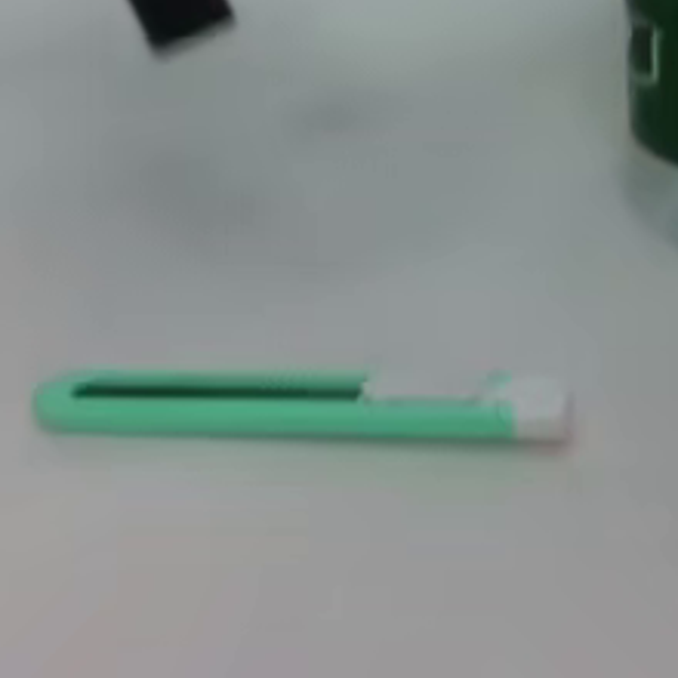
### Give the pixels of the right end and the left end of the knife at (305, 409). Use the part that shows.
(568, 421) and (32, 398)

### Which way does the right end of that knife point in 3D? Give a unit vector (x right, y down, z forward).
(0.95, 0.04, -0.31)

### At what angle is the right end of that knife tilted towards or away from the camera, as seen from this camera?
Towards by 19 degrees.

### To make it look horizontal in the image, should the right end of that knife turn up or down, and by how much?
Turn it up by 2 degrees.

